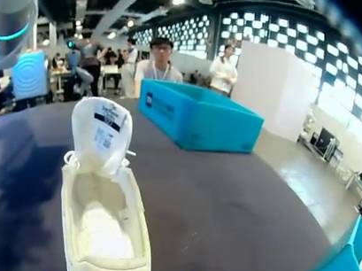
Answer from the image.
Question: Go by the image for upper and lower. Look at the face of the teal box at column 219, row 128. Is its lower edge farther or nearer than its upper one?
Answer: Farther.

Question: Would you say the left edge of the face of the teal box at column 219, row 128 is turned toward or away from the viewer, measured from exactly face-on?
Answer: Toward the viewer.

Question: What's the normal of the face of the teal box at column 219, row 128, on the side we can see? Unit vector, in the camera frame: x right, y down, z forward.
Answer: x=0.47, y=0.43, z=-0.77

